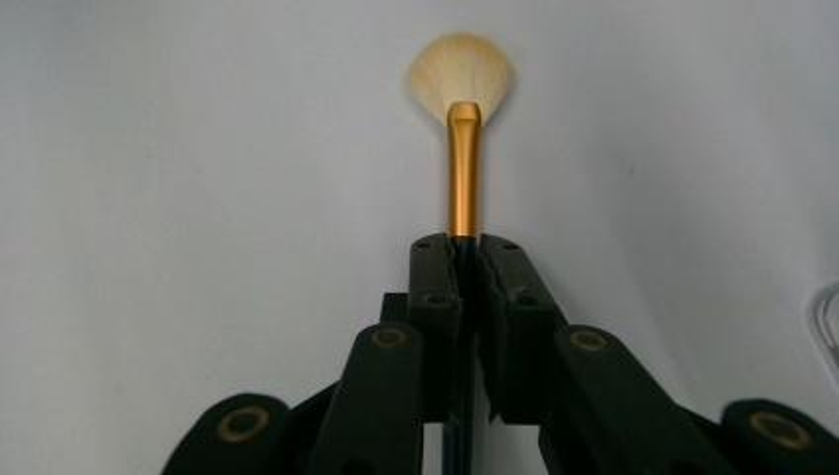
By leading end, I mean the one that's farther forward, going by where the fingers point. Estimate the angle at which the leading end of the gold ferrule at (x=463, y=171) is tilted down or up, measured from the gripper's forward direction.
70° up

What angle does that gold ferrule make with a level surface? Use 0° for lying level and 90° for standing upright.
7°

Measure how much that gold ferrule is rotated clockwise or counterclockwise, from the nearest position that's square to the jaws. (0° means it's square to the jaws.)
1° clockwise

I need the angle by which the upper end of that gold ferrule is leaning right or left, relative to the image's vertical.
1° right

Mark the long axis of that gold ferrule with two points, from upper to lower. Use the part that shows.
(x=465, y=103) and (x=462, y=236)

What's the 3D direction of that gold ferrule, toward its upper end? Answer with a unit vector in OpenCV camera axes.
x=0.02, y=-1.00, z=0.04

